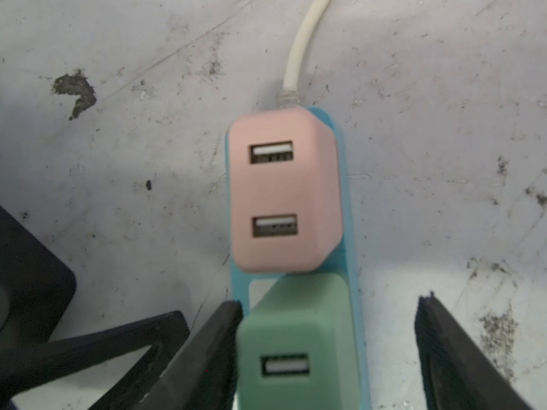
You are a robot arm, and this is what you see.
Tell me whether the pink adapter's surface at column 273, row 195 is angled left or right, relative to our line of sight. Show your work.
Normal (right, down, forward): (-0.30, 0.09, -0.95)
Result: left

